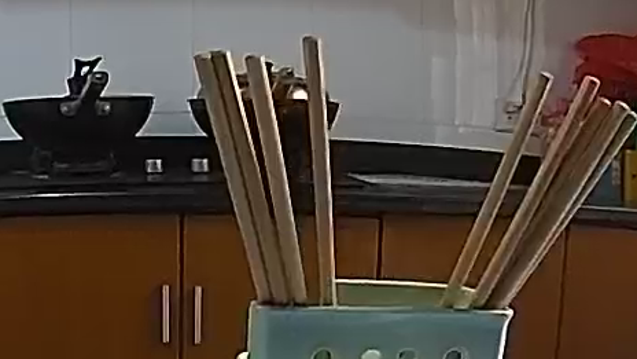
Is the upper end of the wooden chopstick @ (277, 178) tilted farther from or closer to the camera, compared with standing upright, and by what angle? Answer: 28 deg closer
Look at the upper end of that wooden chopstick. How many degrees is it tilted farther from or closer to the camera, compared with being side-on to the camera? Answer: 29 deg closer
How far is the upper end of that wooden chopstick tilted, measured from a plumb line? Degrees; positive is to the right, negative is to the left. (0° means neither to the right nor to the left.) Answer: -11
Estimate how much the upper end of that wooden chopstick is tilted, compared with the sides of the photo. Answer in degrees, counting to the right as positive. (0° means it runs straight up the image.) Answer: -10
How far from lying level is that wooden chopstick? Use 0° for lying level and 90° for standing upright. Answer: 60 deg
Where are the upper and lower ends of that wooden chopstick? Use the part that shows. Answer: (253, 53) and (298, 303)
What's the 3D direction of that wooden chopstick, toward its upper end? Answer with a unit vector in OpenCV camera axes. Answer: (-0.11, -0.87, -0.49)
